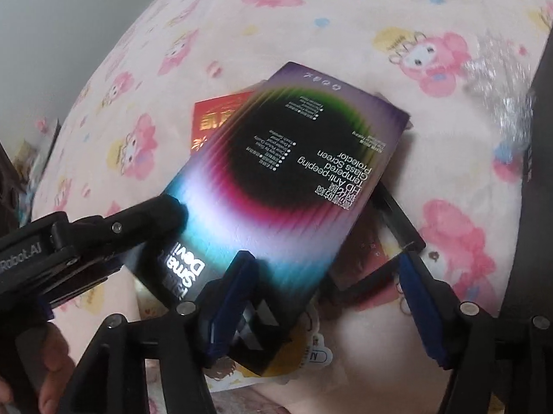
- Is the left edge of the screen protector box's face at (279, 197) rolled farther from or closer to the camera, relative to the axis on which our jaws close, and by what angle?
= Closer by 3 deg.
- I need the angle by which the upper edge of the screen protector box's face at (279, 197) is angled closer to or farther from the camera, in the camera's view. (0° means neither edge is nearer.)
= Farther by 22 deg.
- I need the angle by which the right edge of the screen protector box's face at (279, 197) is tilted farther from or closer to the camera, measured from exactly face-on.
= Closer by 6 deg.
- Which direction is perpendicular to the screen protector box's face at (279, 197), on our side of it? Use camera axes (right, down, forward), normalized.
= x=-0.11, y=-0.35, z=-0.93
